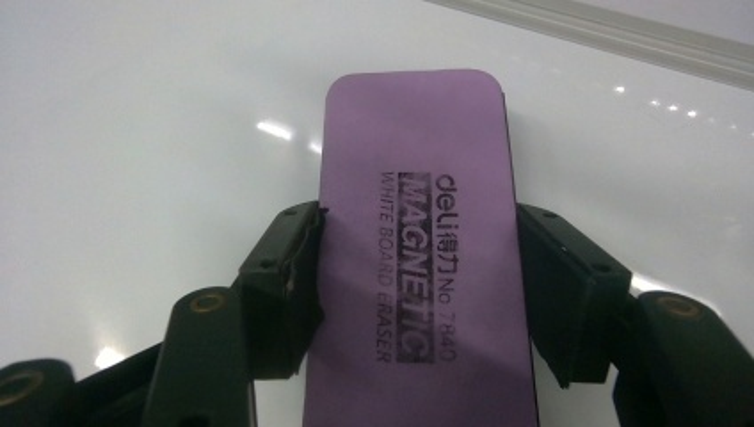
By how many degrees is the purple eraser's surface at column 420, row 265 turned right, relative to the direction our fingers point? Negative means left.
-6
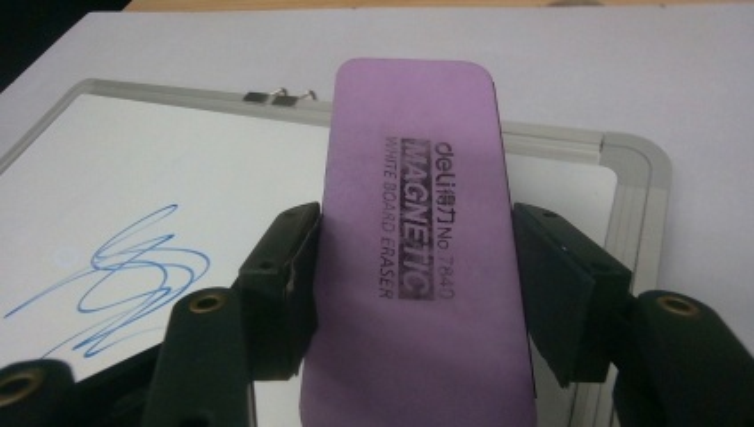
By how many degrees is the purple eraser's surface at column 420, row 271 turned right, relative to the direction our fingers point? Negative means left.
-4
